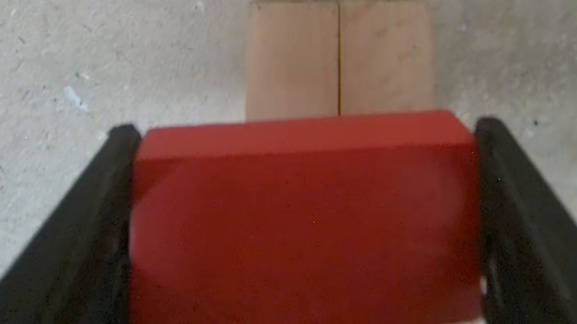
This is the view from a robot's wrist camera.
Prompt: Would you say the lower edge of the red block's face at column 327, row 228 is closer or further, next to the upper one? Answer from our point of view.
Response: Further.

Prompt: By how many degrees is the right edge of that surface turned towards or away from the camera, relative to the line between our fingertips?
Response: Away by 4 degrees.

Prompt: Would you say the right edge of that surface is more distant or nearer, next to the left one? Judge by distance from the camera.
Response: More distant.

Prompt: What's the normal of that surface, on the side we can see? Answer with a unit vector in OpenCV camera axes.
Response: x=0.07, y=0.39, z=-0.92

